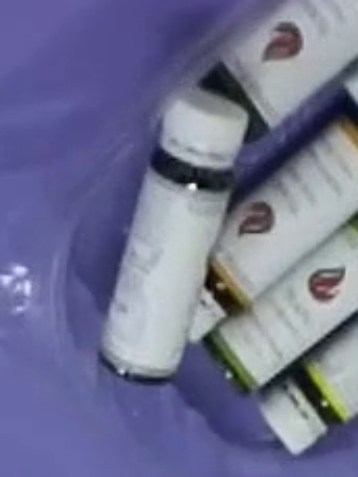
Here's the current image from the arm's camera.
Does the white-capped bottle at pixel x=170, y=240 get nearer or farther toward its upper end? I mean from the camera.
nearer
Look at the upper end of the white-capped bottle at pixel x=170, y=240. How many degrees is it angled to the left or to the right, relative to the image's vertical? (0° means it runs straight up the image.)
right by 15 degrees
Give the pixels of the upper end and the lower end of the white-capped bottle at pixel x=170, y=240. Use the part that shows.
x=210, y=93 and x=131, y=379
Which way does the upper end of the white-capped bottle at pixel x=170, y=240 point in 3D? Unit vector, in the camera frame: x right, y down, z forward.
(0.27, -0.92, -0.29)
